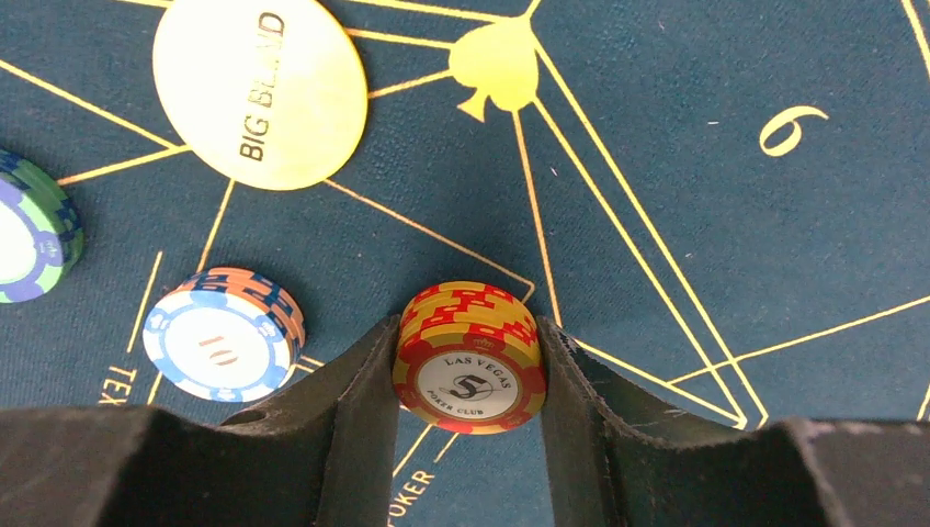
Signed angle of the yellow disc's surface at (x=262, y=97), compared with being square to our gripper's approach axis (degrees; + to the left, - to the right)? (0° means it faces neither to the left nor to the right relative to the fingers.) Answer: -2
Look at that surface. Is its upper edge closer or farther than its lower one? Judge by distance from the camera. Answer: closer
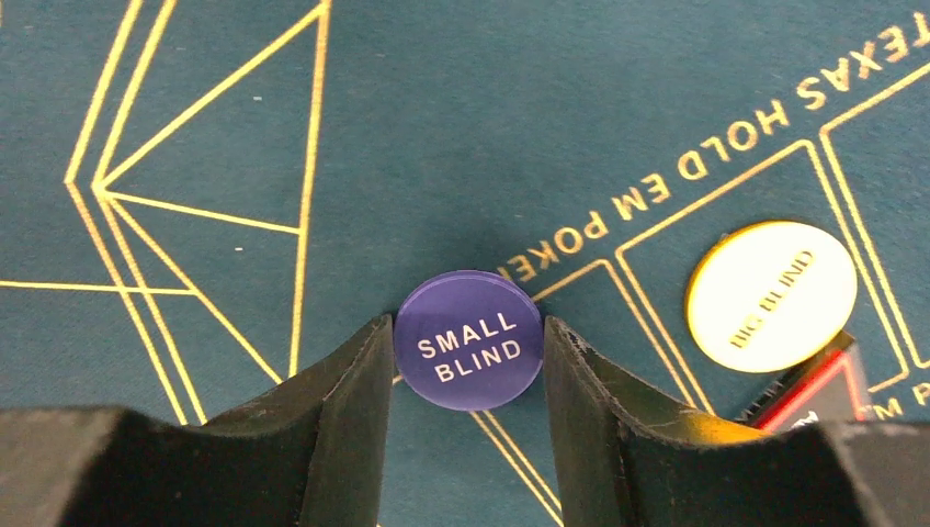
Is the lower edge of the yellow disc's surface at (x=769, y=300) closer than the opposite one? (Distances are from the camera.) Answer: nope
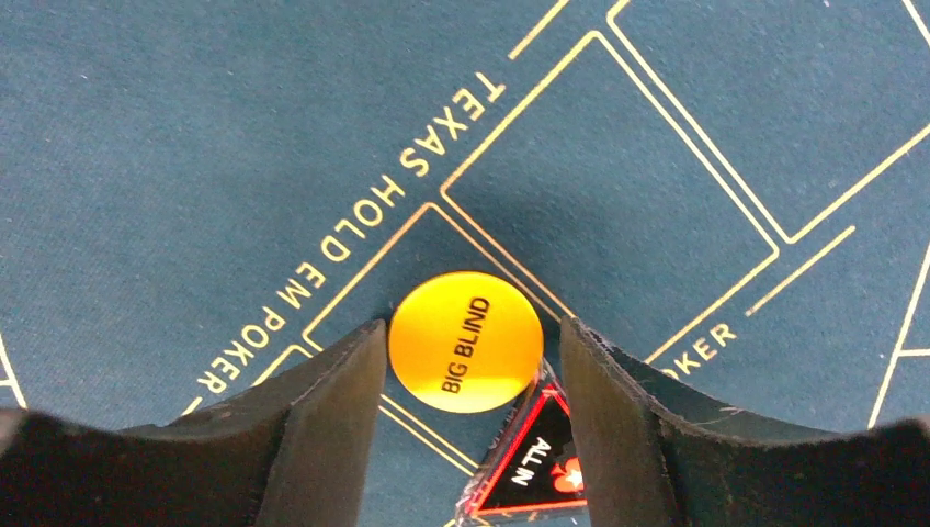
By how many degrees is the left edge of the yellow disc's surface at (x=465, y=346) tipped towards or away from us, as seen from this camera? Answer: towards us by 3°
